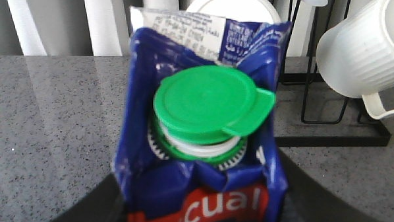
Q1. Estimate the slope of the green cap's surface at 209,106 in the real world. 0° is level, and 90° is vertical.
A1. 11°

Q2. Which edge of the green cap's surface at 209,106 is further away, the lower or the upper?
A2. Upper

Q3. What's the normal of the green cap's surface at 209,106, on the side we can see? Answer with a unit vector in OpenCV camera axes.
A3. x=-0.01, y=-0.65, z=-0.76

